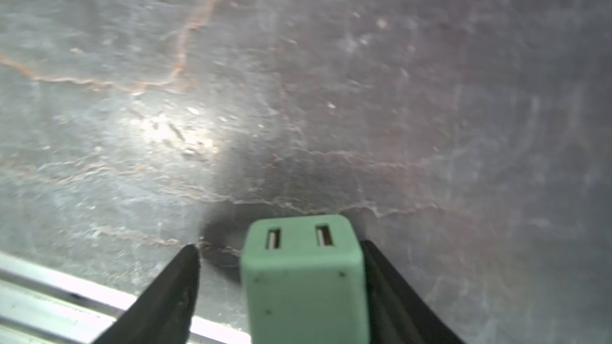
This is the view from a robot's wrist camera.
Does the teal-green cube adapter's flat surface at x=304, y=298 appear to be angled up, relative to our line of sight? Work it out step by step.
Normal (right, down, forward): x=0.10, y=0.28, z=-0.95
Result: no
